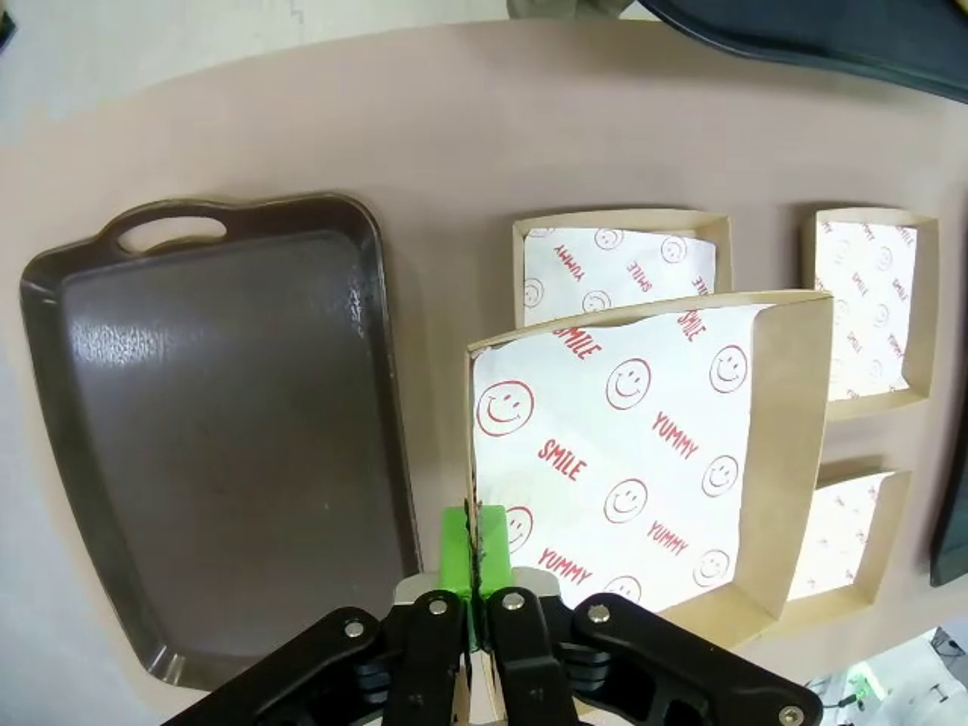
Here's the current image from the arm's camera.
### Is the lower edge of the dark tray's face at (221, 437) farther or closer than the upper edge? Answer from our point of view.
farther

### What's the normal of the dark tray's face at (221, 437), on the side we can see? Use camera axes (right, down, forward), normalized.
[0.02, 0.24, -0.97]

